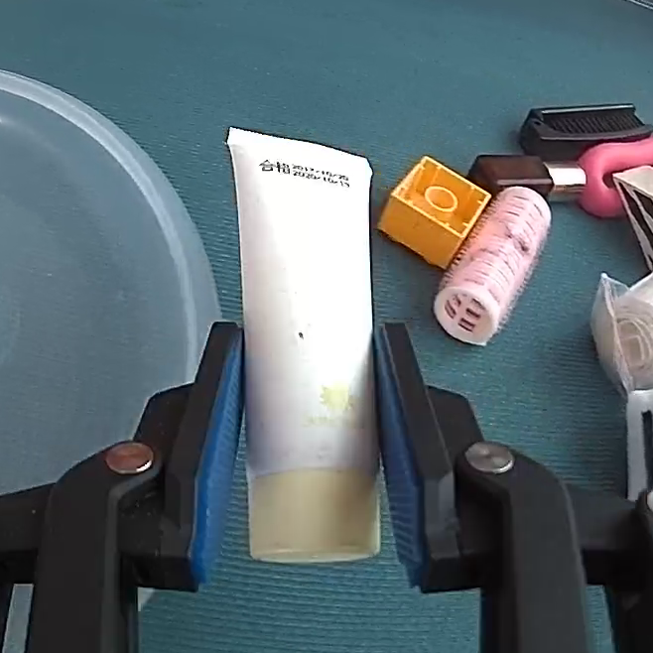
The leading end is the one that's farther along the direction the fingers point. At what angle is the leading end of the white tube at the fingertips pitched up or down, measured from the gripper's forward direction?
up by 45°
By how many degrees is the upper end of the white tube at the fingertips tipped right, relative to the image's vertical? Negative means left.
-2
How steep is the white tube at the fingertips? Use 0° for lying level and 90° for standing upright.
15°
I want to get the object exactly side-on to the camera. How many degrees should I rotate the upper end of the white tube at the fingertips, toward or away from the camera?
turn it toward the camera by 17°
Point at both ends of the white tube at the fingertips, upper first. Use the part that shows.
(300, 126) and (316, 562)
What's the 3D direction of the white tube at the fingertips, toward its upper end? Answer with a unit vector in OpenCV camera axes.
x=-0.05, y=-0.96, z=0.29
